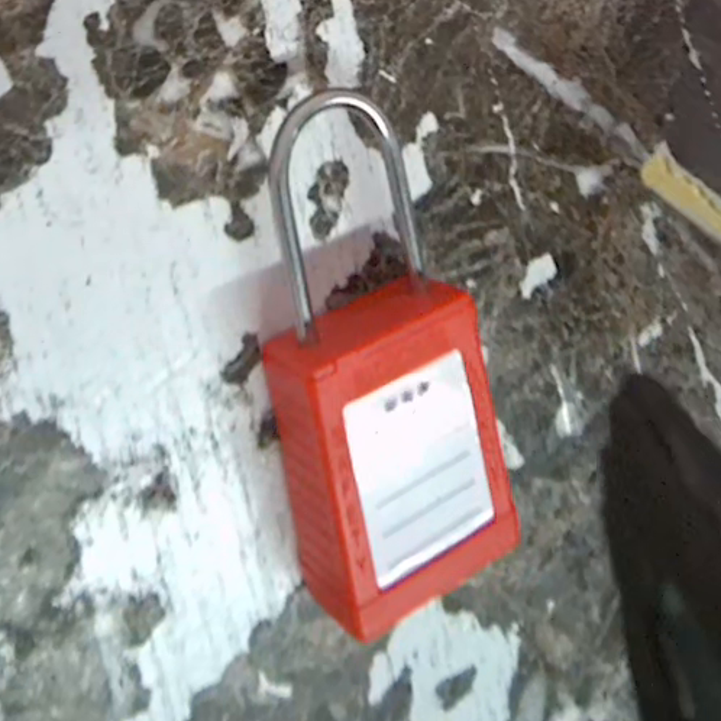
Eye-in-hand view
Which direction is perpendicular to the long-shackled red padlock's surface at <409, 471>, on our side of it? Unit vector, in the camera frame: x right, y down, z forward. x=0.53, y=0.24, z=-0.82
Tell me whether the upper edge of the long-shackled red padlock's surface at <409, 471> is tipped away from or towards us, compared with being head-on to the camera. towards
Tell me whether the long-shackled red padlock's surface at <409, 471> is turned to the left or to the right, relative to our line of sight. right
